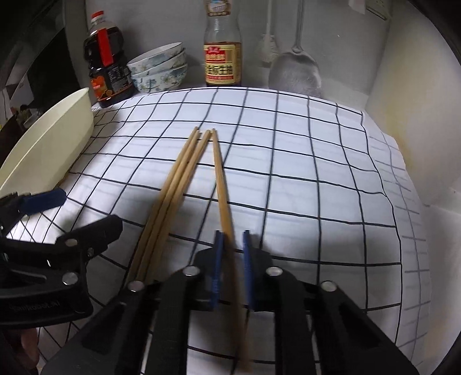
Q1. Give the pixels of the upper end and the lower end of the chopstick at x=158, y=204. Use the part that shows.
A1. x=197, y=127 and x=129, y=285

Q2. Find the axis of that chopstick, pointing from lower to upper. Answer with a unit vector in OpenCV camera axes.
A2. (0.19, -0.79, 0.59)

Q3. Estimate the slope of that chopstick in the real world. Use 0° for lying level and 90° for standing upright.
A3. 0 degrees

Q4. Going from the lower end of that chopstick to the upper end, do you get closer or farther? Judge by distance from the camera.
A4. Farther

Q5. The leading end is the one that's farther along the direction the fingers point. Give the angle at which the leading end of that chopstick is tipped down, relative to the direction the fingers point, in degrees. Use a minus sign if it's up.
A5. -41

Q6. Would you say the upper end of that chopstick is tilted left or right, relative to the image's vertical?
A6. Right

